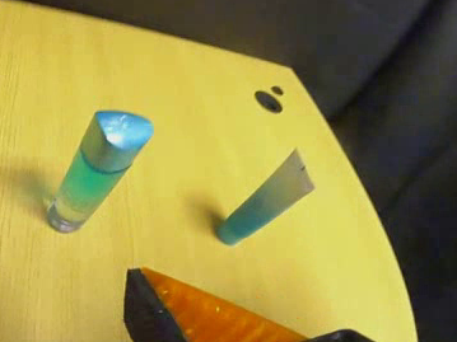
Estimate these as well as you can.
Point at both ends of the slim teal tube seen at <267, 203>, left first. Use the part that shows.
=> <221, 241> and <310, 162>
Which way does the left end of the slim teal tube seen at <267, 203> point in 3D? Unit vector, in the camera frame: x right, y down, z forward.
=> (-0.44, 0.55, 0.71)
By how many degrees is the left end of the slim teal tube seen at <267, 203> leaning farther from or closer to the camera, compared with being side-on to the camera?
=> farther from the camera by 46°
